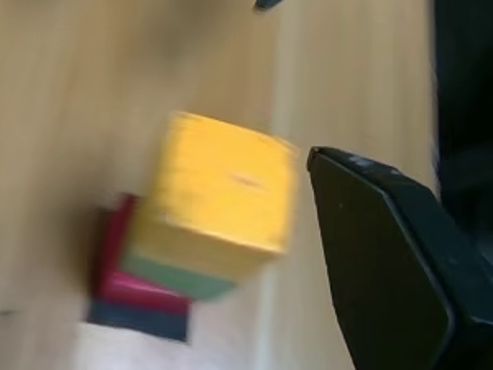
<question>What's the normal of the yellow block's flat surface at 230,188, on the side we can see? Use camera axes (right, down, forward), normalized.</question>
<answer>[0.29, -0.25, -0.92]</answer>
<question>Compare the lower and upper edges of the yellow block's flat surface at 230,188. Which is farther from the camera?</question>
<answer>The upper edge.</answer>
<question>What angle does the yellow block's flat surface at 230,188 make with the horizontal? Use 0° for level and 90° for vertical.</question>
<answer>7 degrees.</answer>
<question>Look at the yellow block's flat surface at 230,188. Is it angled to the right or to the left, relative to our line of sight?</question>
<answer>To the right.</answer>
